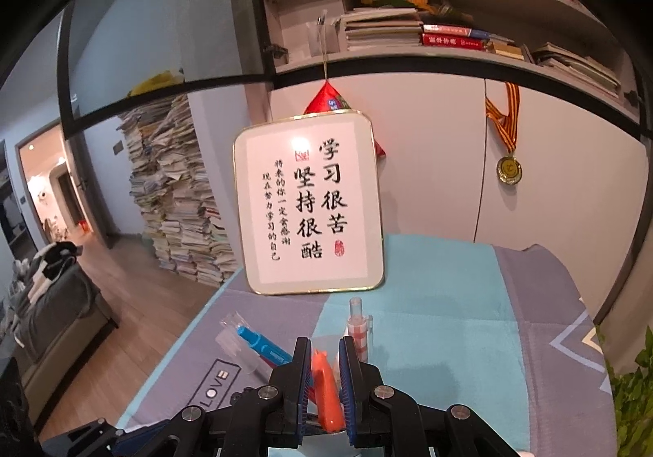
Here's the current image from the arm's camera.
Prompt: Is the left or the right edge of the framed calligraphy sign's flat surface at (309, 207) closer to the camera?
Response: the right edge

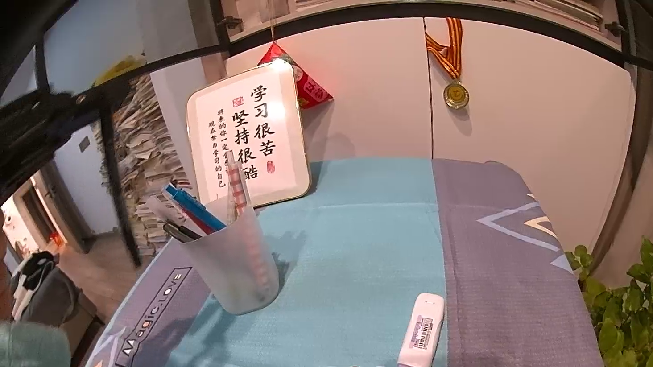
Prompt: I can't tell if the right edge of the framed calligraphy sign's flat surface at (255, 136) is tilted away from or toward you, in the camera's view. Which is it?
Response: toward me

